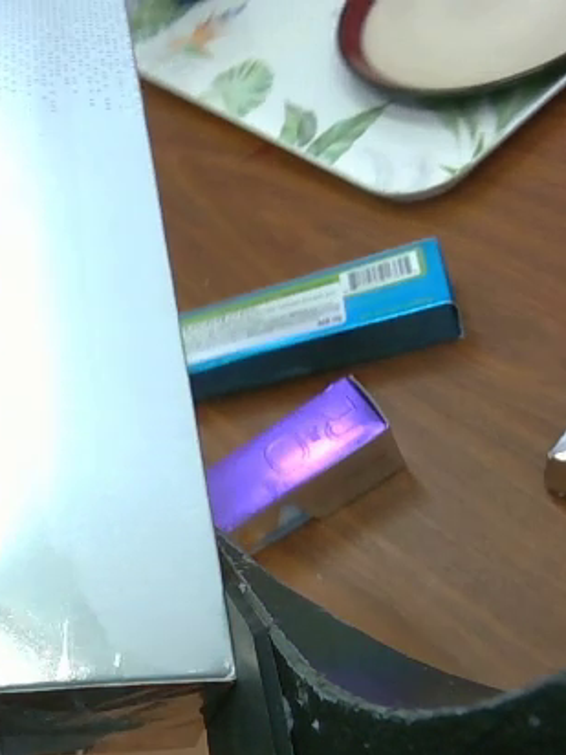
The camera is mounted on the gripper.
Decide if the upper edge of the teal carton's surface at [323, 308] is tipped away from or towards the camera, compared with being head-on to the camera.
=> Away.
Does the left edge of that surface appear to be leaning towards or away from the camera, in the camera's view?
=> Away.
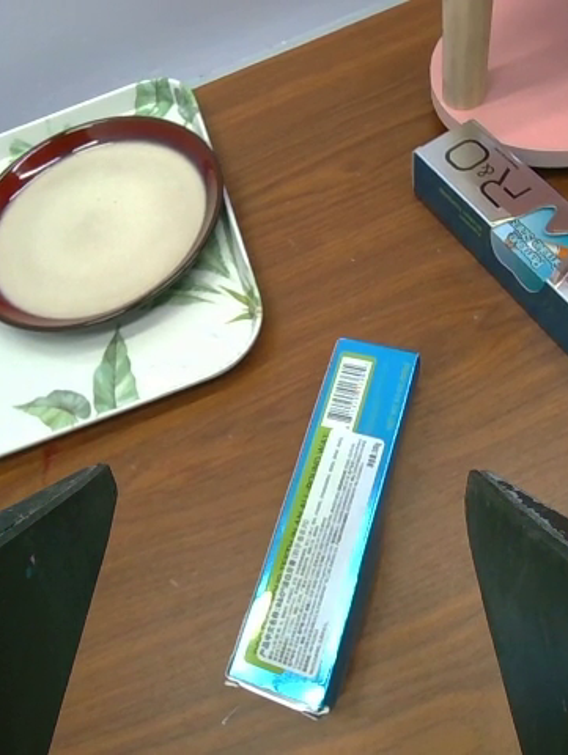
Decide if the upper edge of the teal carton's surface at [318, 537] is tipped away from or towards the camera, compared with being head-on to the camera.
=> Away.
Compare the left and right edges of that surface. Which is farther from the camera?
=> Left.
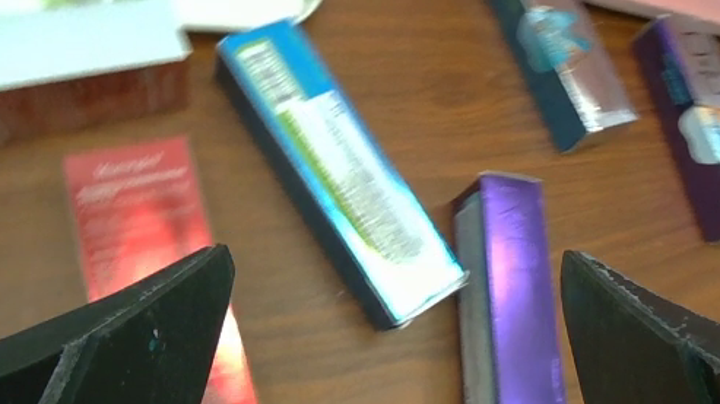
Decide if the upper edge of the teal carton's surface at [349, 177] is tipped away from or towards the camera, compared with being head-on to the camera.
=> Away.
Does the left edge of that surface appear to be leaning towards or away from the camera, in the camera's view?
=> Towards.
